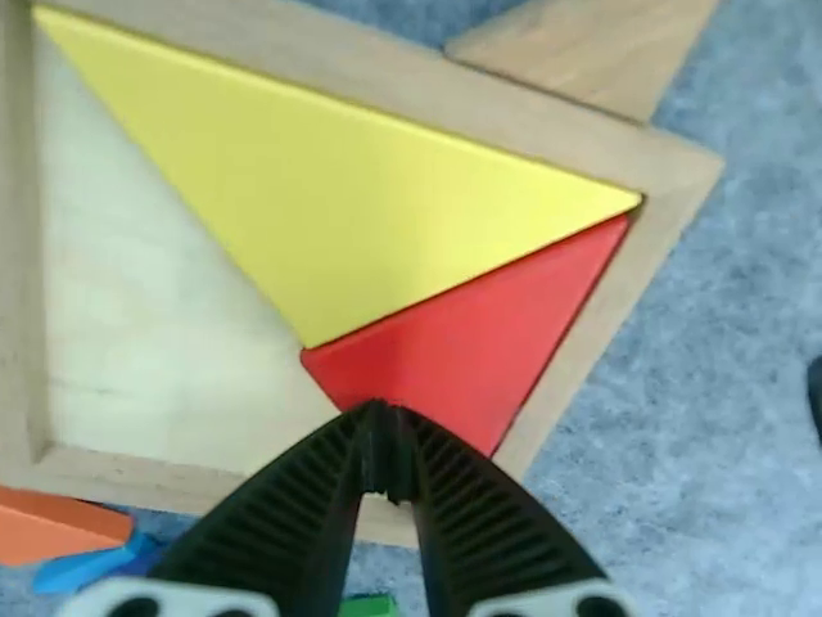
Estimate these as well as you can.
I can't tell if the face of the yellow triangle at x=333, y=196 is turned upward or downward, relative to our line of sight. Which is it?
downward

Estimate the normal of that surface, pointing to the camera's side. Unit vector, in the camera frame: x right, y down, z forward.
x=0.02, y=0.57, z=-0.82

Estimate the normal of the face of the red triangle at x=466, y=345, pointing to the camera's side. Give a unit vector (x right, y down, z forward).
x=0.02, y=0.57, z=-0.82

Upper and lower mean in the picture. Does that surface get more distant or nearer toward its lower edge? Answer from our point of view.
more distant

